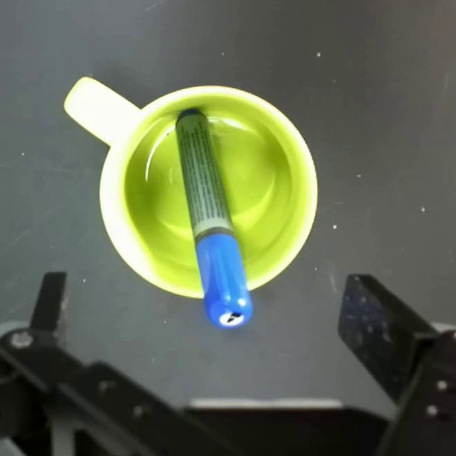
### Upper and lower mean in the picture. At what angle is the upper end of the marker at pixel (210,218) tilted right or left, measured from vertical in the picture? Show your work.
Ends: upper (188,109); lower (233,327)
Result: Left by 12 degrees.

